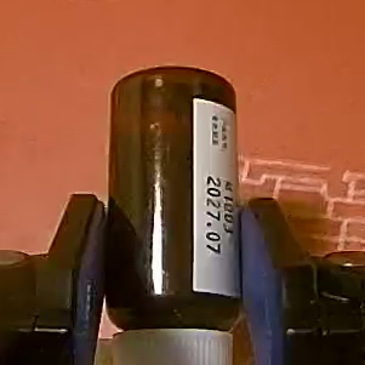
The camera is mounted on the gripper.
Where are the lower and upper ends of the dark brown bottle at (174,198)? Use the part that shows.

(173,329) and (175,67)

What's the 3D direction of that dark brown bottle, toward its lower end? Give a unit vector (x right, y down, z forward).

[0.00, 0.88, -0.47]

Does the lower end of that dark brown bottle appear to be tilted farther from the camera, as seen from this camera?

no

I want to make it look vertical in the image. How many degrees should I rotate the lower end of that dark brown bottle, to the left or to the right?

turn it 1° right

